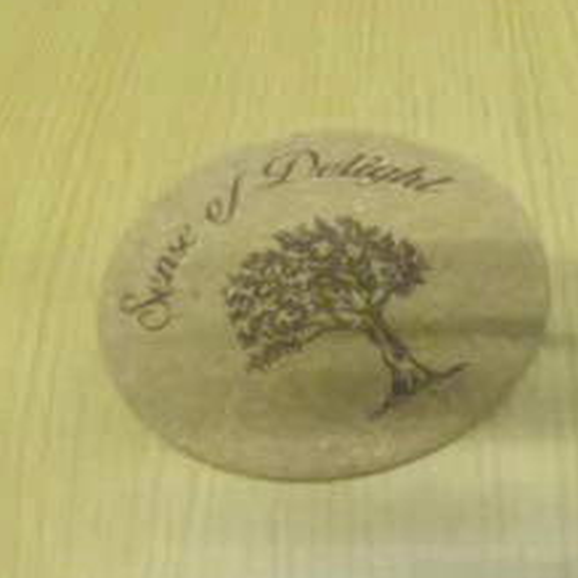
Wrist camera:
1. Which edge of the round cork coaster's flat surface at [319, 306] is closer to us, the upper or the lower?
lower
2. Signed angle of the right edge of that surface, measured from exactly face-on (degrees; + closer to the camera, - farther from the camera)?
5
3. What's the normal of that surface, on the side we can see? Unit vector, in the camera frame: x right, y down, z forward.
(-0.10, -0.54, -0.84)
